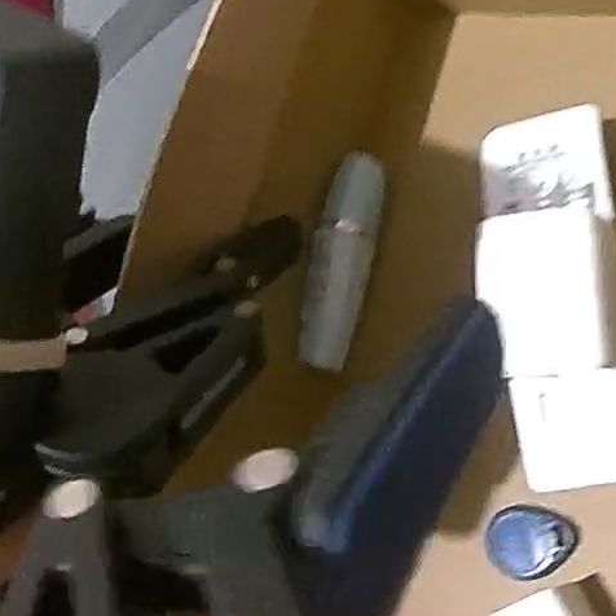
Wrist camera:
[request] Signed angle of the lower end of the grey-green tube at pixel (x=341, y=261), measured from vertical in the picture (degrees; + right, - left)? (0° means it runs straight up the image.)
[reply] -12
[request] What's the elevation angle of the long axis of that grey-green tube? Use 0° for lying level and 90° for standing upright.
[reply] 4°.
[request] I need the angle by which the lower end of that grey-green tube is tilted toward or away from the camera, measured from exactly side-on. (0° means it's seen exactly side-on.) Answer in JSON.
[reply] {"direction": "toward", "degrees": 8}
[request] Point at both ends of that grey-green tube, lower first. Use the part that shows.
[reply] (x=321, y=370) and (x=367, y=153)
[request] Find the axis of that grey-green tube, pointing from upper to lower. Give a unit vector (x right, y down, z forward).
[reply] (-0.24, 0.97, -0.07)
